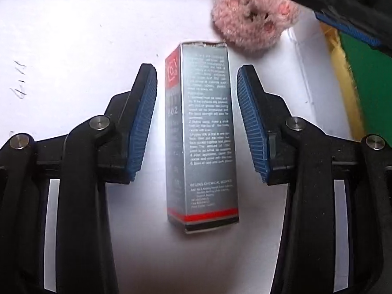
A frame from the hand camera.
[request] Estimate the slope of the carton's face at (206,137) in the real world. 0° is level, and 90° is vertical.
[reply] 8°.
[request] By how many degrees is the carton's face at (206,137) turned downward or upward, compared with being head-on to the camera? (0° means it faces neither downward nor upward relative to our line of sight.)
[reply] 3° upward.
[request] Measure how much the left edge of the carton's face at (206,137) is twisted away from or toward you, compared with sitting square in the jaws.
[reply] 15° toward me.
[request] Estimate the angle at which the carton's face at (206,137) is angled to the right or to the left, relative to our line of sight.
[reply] 19° to the right.
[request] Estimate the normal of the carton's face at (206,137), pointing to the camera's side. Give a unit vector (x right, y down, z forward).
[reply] x=0.28, y=-0.01, z=-0.96
